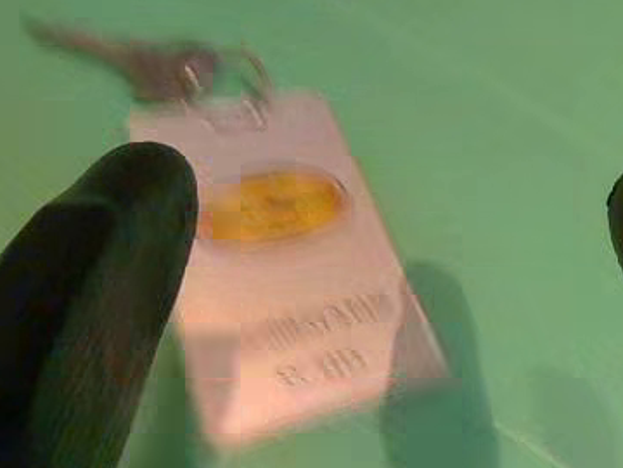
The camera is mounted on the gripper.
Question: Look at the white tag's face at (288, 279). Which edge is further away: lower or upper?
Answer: the upper edge

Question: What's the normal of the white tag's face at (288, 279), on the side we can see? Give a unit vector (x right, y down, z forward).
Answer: x=0.11, y=-0.52, z=-0.85

